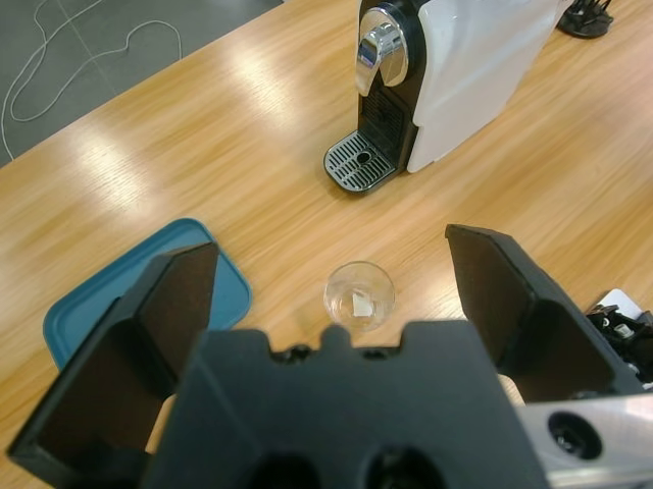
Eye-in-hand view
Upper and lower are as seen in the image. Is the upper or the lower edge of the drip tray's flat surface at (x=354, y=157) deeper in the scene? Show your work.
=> Normal (right, down, forward): (-0.06, -0.34, -0.94)
Result: The upper edge.
